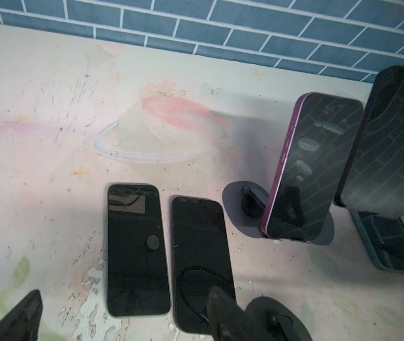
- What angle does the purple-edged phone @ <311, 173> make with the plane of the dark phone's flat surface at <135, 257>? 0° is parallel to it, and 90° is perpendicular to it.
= 38 degrees
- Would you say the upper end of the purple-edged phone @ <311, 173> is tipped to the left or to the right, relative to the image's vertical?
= Right
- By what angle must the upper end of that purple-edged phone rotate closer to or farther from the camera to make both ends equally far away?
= 0 degrees
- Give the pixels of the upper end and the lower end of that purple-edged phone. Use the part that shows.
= <337, 91> and <288, 244>
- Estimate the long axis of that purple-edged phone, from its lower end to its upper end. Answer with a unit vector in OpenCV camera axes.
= (0.19, -0.98, -0.06)
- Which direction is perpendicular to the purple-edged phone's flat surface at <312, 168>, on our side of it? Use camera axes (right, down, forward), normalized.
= (0.42, 0.14, -0.90)
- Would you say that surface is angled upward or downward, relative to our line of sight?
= Down
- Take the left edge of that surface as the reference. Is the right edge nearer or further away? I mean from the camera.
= Further away
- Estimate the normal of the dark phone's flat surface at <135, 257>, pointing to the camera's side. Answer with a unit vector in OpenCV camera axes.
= (0.43, -0.51, -0.75)
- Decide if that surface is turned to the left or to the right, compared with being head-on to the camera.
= Right
